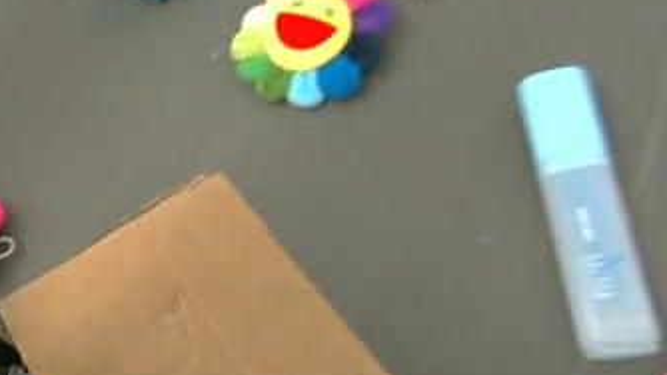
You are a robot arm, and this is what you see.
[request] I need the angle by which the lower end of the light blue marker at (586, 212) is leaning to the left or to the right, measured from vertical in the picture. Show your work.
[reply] Ends: lower (624, 358); upper (548, 70)
Result: 15 degrees right
